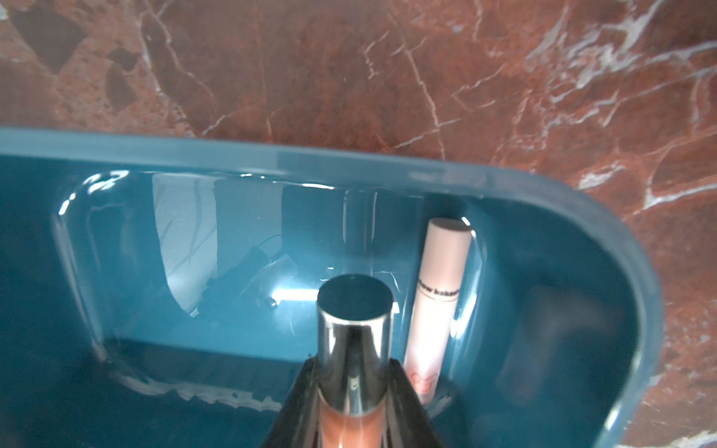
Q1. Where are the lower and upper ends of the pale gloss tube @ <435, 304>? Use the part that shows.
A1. <413, 399> and <454, 219>

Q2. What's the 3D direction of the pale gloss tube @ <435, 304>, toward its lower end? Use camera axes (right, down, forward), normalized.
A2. [-0.09, 0.93, 0.36]

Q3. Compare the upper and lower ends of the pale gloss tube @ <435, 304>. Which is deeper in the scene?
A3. the lower end

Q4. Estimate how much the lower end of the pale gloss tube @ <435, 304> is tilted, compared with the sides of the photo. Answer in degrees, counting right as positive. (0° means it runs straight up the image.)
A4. -13

